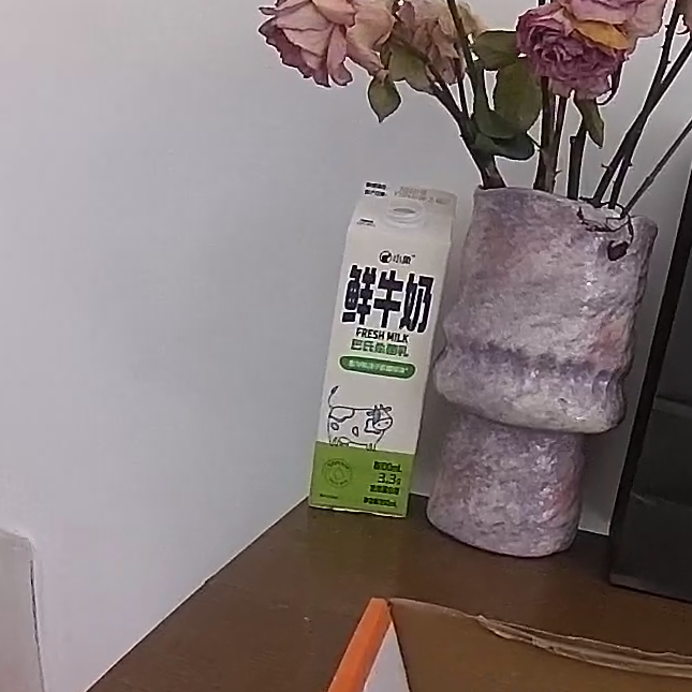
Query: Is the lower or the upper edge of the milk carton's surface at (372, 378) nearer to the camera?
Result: Upper.
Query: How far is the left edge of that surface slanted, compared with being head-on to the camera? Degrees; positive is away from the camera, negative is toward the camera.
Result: 3
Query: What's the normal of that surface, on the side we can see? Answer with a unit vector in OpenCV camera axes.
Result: x=-0.08, y=0.12, z=-0.99
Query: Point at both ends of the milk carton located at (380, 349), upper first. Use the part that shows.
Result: (409, 187) and (357, 513)
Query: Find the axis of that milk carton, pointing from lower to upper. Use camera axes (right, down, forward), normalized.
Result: x=0.14, y=-0.98, z=-0.13
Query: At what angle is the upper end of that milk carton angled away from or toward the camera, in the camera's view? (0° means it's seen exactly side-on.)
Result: Toward by 7°.
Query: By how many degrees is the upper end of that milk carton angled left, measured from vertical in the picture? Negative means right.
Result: -9
